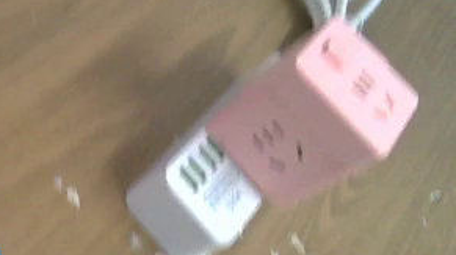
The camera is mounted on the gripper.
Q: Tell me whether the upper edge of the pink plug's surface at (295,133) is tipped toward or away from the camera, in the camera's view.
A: toward
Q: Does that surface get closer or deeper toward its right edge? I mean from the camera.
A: closer
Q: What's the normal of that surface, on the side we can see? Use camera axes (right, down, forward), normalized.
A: x=-0.37, y=0.45, z=-0.81
